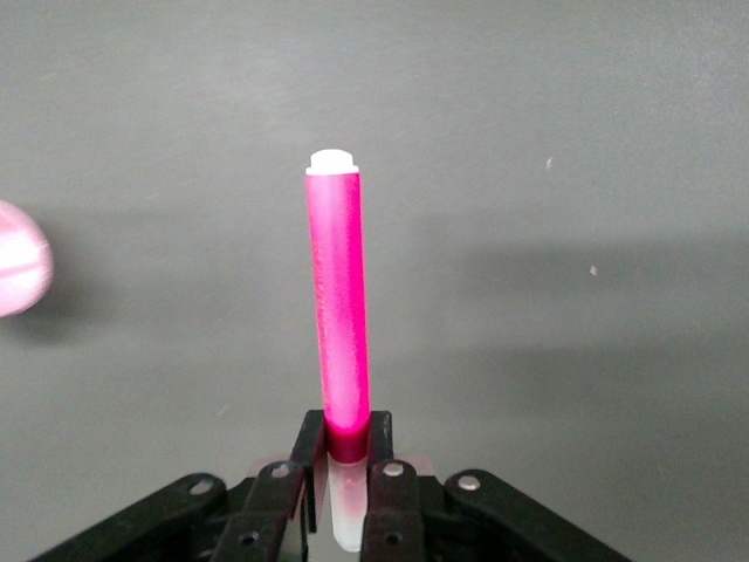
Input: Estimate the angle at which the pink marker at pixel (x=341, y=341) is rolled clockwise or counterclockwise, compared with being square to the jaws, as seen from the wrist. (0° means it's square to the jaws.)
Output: Counterclockwise by 1°.
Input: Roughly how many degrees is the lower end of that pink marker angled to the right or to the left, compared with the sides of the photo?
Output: To the right by 3°.
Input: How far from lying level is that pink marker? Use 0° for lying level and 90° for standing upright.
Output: 1°.
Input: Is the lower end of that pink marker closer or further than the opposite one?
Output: Further.
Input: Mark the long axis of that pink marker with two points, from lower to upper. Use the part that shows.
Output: (x=352, y=551) and (x=331, y=150)
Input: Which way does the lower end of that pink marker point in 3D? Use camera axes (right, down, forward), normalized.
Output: x=0.03, y=0.98, z=0.21
